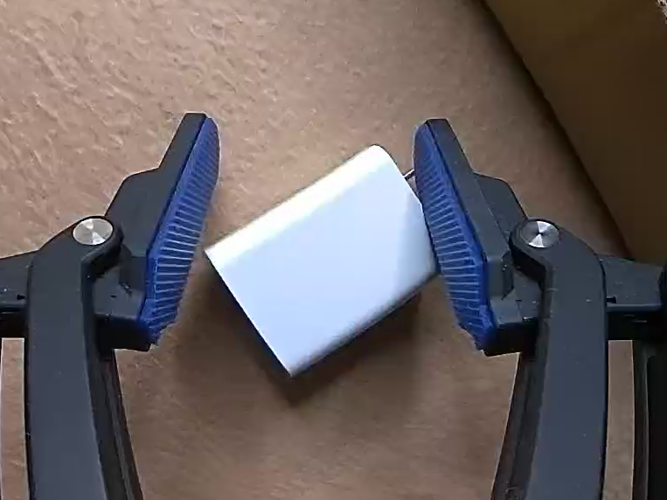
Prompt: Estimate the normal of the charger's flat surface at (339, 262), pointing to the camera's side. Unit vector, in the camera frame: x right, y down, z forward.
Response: (0.16, 0.09, -0.98)

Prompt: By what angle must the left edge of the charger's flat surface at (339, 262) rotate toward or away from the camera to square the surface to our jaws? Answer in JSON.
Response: {"turn": "away", "degrees": 7}

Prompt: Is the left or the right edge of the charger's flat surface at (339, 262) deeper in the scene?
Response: the right edge

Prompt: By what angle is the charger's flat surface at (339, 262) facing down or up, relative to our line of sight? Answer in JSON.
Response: {"direction": "down", "degrees": 7}

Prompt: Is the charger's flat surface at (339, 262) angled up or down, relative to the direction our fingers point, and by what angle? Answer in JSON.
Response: {"direction": "up", "degrees": 38}

